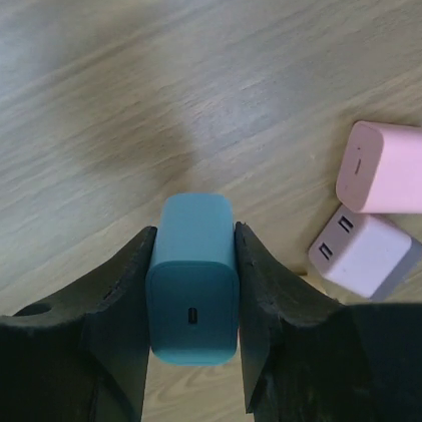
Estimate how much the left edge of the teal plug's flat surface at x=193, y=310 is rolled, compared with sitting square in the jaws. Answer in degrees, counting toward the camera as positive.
-2
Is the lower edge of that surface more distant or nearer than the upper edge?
more distant
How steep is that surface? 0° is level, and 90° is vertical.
16°
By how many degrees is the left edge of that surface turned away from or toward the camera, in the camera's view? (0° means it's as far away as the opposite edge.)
away from the camera by 5°
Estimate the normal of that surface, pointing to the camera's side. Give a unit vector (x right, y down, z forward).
x=-0.03, y=0.41, z=-0.91
